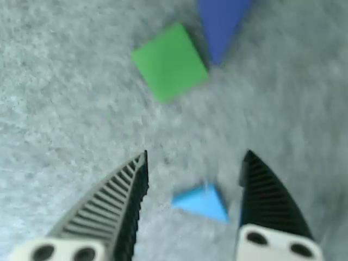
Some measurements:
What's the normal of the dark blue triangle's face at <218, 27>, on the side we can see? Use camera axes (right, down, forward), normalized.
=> [-0.06, 0.36, -0.93]
